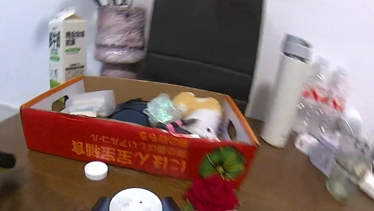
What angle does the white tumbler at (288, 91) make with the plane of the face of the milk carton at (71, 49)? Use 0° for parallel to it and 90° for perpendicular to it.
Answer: 0 deg.
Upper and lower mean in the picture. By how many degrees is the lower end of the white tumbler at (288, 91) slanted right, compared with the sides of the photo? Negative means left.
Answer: -14
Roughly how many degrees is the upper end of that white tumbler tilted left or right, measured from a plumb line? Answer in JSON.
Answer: {"direction": "left", "degrees": 1}
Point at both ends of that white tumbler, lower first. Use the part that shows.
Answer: (271, 145) and (299, 37)
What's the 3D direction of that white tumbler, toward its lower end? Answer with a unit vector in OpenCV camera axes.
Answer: x=-0.18, y=0.94, z=0.28
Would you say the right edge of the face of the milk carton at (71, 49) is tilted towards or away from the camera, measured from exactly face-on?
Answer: Away.
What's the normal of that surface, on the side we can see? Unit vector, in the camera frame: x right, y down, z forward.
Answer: x=0.84, y=0.29, z=-0.46
